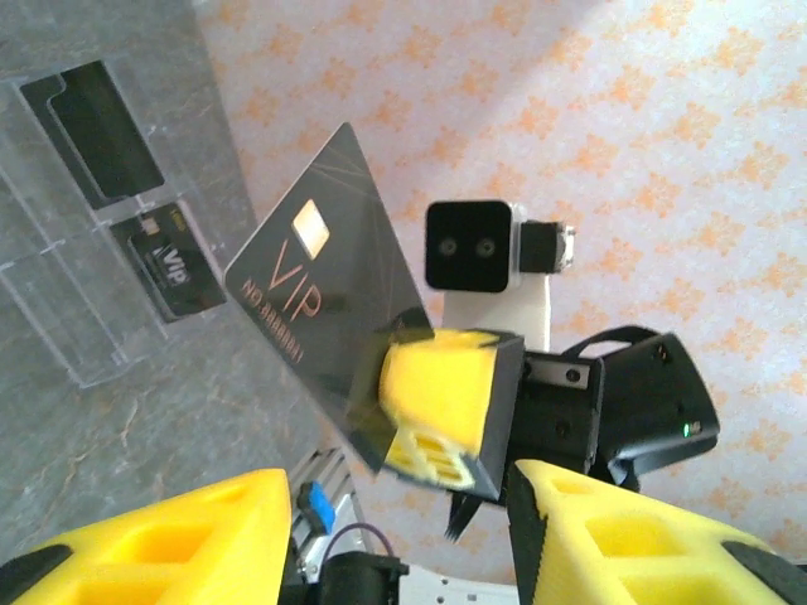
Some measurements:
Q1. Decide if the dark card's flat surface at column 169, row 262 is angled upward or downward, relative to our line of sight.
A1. Down

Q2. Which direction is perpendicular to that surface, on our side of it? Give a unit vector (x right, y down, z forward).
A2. (0.26, 0.32, -0.91)

